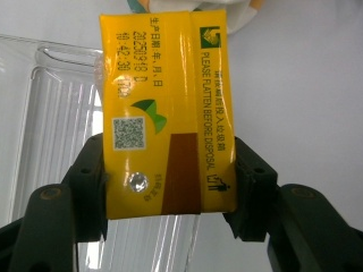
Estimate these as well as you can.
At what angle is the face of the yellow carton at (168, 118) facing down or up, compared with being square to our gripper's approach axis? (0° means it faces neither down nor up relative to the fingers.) 16 deg up
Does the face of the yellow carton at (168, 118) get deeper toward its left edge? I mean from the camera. No
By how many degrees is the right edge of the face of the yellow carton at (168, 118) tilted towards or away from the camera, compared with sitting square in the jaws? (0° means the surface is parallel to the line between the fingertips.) 2 deg away from the camera
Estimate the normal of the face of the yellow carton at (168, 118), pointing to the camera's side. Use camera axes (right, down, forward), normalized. [0.20, 0.05, -0.98]
